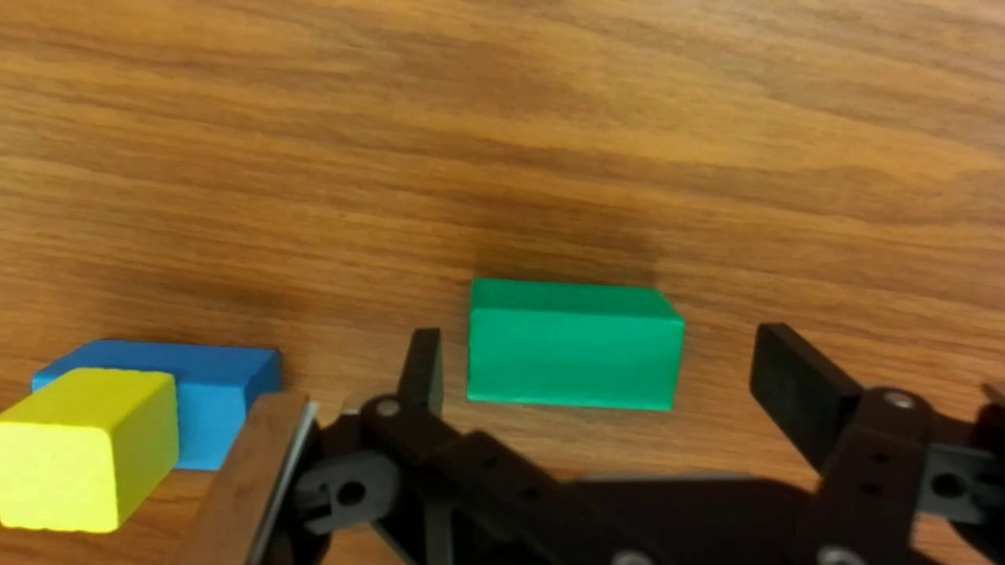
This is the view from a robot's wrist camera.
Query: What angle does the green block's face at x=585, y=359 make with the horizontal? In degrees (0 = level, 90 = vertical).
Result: 7 deg
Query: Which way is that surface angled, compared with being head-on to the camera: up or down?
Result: Down
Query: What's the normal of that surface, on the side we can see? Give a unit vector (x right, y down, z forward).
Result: (0.02, 0.18, -0.98)
